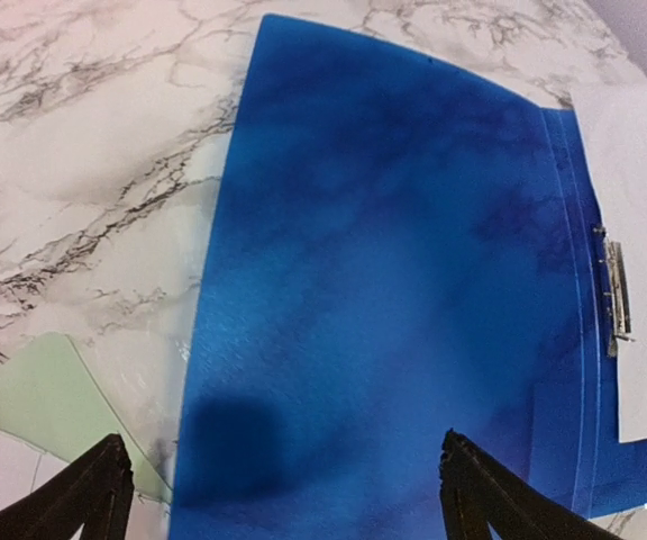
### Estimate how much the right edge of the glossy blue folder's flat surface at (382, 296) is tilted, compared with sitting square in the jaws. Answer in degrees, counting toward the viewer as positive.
-8

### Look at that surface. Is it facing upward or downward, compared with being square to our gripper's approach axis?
up

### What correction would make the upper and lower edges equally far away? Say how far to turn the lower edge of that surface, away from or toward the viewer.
turn it 14 deg away from the viewer

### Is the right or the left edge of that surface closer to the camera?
left

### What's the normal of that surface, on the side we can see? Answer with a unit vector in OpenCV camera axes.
x=0.23, y=-0.29, z=-0.93

